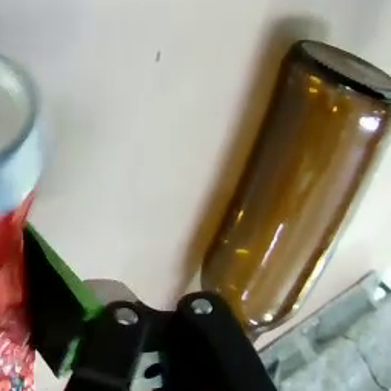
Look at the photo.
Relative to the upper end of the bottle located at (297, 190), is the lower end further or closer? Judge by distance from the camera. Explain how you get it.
Ends: lower (231, 321); upper (347, 52)
Axis, upper to lower (right, down, forward): x=-0.29, y=0.80, z=0.53
Result: Further
